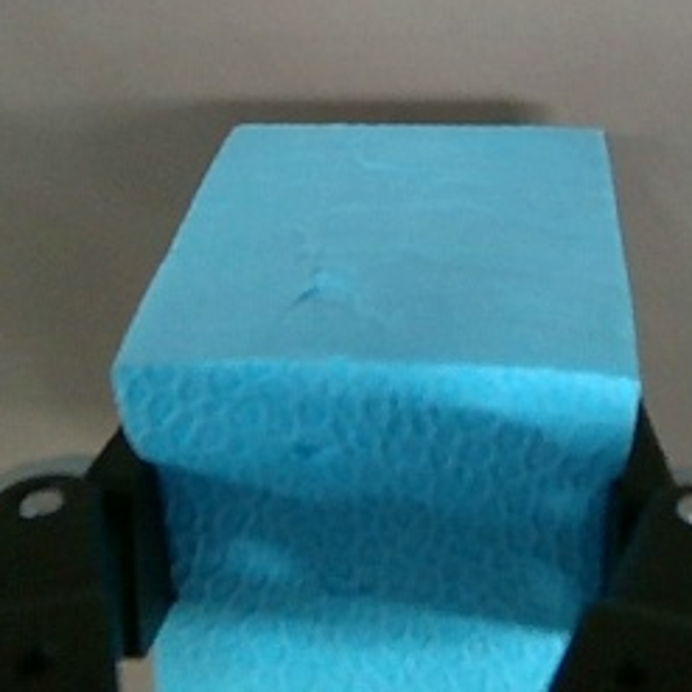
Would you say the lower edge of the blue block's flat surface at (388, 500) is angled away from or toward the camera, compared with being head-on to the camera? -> away from the camera
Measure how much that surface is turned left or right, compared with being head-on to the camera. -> left by 5 degrees
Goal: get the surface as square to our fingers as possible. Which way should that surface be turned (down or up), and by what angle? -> turn it up by 12 degrees
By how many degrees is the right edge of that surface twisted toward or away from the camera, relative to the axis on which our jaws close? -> toward the camera by 1 degree
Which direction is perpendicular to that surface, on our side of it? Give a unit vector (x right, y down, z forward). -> (-0.11, 0.55, -0.83)
